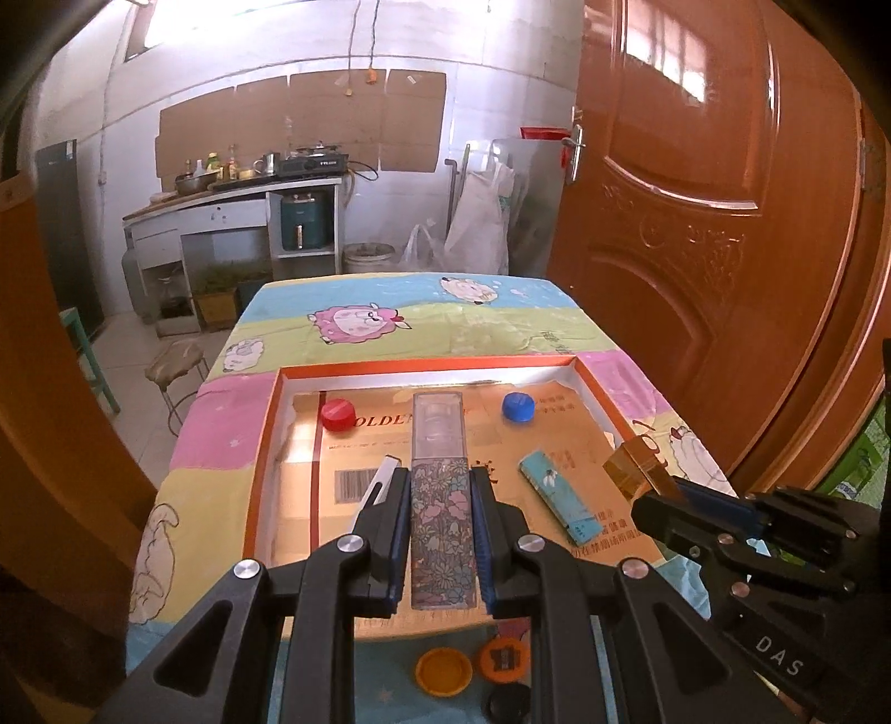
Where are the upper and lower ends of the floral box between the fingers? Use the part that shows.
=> x=439, y=391 and x=443, y=610
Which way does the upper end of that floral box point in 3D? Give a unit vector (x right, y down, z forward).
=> [-0.02, -0.79, 0.61]
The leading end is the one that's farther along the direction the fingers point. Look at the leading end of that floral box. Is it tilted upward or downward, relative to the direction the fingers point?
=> up
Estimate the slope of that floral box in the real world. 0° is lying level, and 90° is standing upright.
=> 18 degrees
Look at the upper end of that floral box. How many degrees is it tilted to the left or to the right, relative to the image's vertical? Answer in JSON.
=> {"direction": "left", "degrees": 1}
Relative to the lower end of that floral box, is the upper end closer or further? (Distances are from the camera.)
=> further
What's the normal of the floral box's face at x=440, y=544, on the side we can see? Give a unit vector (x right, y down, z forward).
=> [-0.08, -0.55, -0.83]
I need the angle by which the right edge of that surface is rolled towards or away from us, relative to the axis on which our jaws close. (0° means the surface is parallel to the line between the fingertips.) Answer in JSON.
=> {"direction": "towards", "degrees": 6}
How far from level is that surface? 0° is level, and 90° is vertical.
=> 24 degrees
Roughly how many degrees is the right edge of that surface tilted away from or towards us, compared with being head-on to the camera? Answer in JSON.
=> {"direction": "towards", "degrees": 5}
